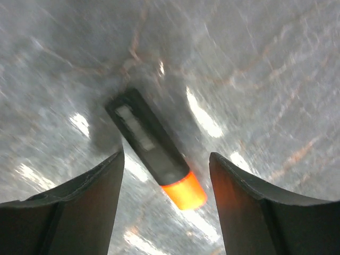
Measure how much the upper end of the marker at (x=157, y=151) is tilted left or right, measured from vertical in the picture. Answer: 34 deg left.
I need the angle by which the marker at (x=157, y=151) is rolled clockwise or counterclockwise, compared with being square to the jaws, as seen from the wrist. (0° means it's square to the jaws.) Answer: 33 deg counterclockwise.
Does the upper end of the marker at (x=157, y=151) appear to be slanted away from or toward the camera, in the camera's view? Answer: Toward.
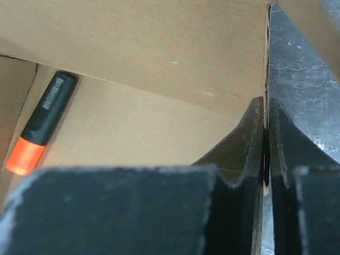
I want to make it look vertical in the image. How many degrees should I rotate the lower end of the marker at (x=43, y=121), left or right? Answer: Turn it 29 deg right.
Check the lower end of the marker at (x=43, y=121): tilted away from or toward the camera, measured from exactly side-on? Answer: Away.
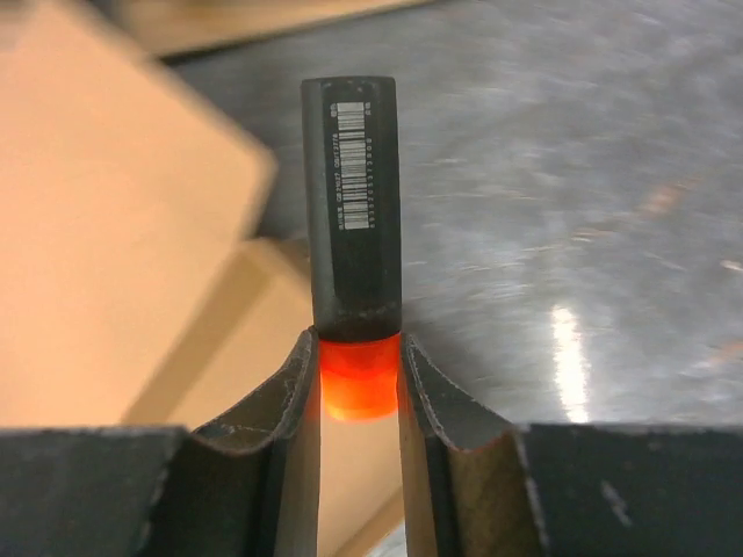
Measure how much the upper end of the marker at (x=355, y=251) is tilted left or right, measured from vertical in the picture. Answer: 2 deg left.
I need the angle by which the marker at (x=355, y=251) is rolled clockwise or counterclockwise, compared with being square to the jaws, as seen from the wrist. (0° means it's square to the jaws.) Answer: 2 deg counterclockwise.
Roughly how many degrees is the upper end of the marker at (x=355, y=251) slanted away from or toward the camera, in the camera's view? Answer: 11 deg toward.
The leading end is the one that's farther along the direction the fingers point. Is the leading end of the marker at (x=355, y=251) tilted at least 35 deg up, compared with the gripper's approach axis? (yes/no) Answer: Yes.
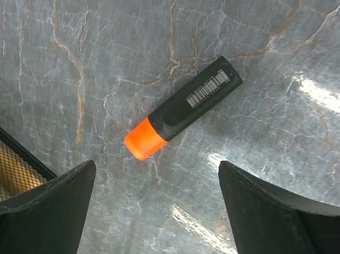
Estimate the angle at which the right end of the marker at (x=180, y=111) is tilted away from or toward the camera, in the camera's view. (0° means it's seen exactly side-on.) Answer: 19 deg toward.
